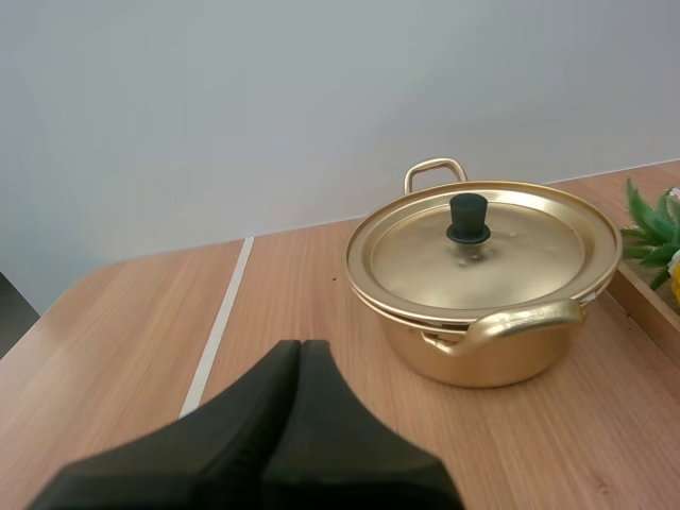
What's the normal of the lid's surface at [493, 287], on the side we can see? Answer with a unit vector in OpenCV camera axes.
x=-0.23, y=-0.84, z=-0.49
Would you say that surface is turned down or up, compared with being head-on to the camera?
up
